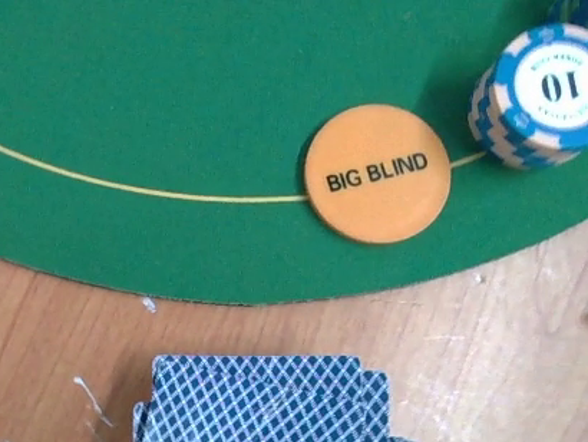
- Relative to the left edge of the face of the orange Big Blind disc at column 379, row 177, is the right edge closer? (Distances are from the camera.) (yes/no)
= no
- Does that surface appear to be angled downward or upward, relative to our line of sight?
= up
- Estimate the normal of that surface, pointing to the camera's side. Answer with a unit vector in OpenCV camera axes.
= (0.24, -0.31, -0.92)
